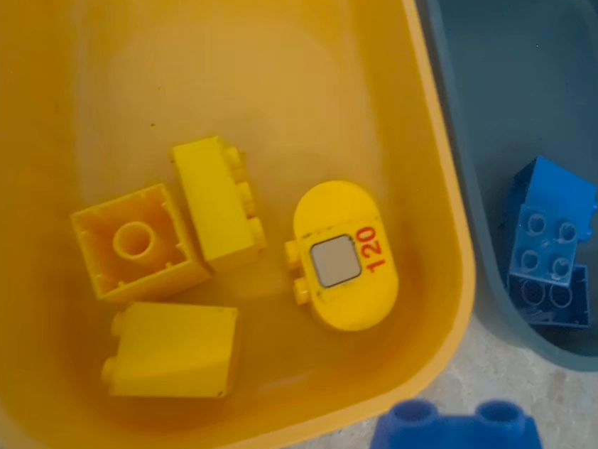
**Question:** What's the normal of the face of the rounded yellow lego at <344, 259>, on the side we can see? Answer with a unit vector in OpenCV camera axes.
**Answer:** [0.04, -0.24, -0.97]

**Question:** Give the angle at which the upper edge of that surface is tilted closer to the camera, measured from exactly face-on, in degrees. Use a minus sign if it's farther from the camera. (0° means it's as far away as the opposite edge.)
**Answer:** -10

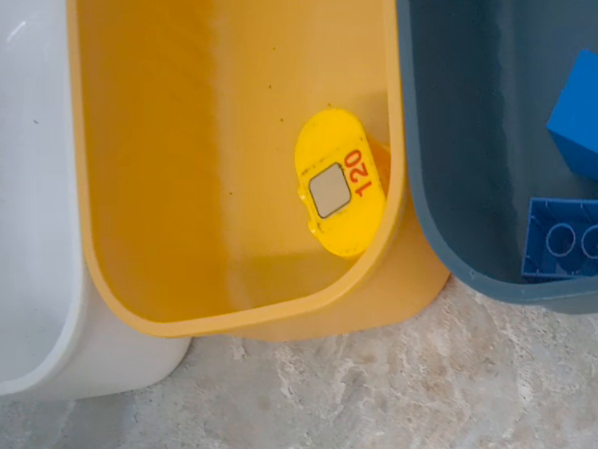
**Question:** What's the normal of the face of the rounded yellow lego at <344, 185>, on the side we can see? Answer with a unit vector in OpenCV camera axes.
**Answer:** [-0.67, -0.30, -0.68]

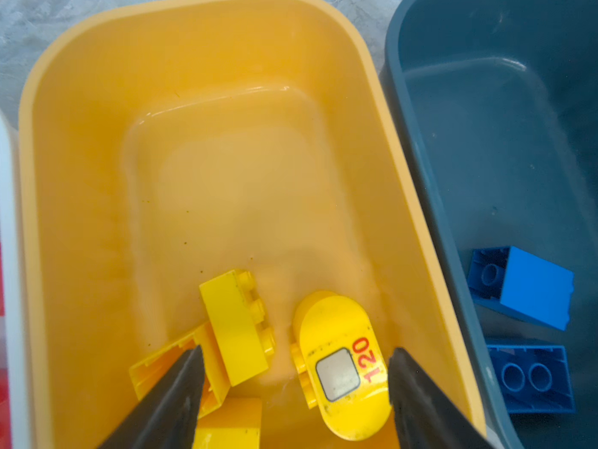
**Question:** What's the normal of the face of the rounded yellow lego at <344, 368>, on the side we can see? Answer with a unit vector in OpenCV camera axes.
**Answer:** [0.10, -0.12, -0.99]

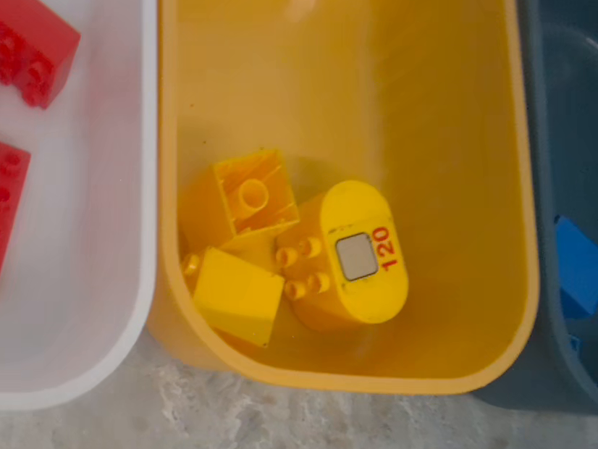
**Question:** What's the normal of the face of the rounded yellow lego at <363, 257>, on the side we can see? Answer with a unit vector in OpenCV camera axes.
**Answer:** [0.60, -0.28, -0.75]

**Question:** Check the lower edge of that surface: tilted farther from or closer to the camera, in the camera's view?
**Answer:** Closer.

